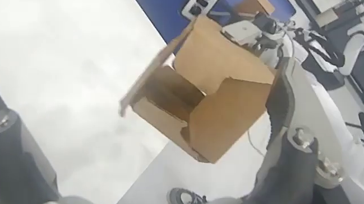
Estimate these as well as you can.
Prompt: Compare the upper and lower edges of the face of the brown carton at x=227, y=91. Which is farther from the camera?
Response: lower

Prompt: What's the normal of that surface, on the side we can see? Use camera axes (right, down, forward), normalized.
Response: [-0.17, 0.43, -0.89]

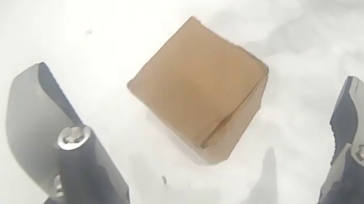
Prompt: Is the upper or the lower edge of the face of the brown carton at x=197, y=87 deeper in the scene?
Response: upper

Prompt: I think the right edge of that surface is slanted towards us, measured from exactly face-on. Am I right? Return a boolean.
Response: true

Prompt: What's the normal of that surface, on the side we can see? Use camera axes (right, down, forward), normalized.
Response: [-0.29, -0.29, -0.91]

